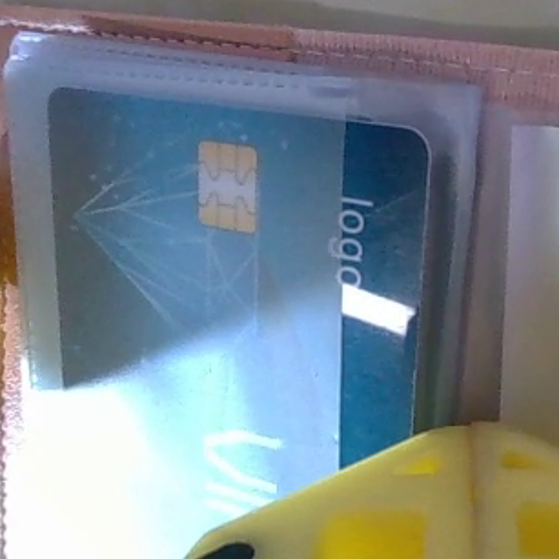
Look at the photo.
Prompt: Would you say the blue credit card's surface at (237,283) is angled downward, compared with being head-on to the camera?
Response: Yes

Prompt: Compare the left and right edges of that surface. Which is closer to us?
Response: The right edge

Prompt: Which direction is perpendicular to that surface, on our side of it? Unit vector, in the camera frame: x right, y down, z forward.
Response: (-0.51, 0.31, -0.80)

